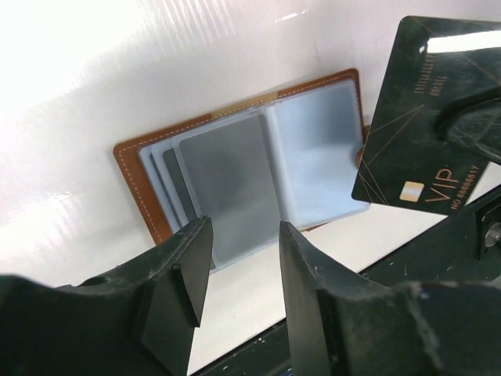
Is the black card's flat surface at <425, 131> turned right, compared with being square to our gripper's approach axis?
No.
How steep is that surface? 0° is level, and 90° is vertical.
44°.
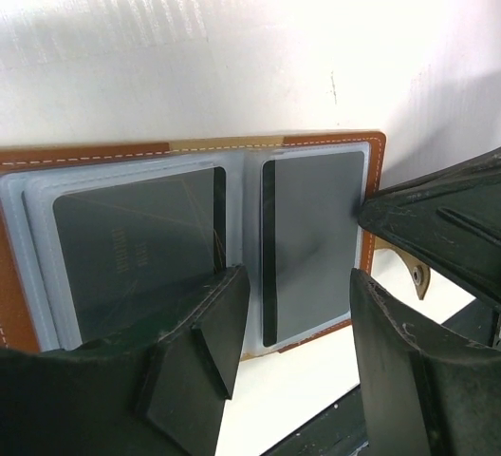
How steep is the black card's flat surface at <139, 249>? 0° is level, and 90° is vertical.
2°.
